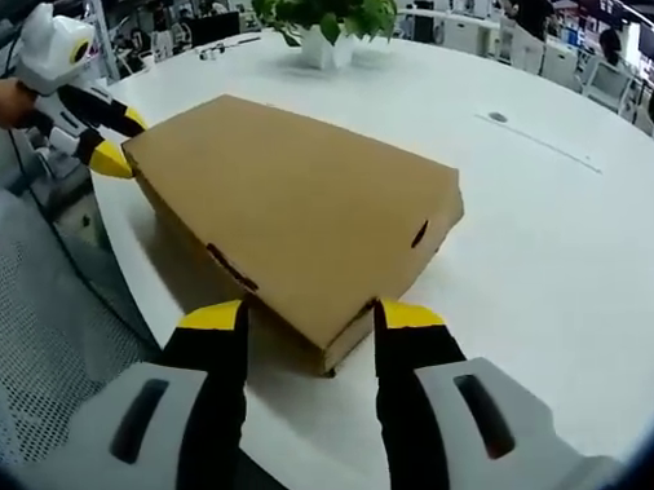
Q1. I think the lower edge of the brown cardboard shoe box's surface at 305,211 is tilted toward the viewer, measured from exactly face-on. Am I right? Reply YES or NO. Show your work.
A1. Normal (right, down, forward): x=-0.02, y=-0.61, z=-0.79
Result: YES

